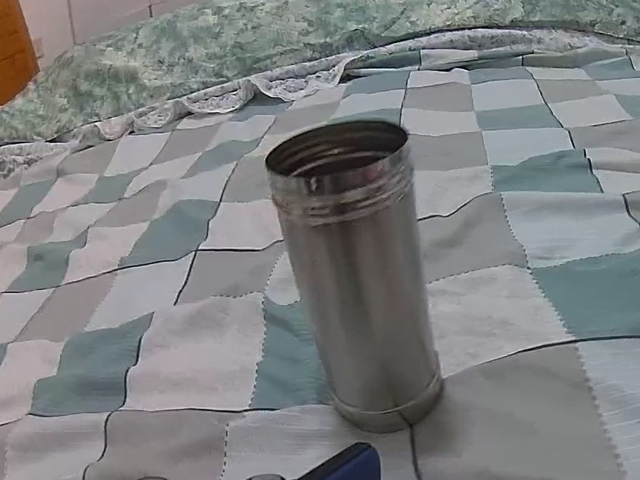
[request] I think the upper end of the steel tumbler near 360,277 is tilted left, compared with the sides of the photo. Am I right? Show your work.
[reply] Ends: upper 336,124; lower 395,429
Result: yes
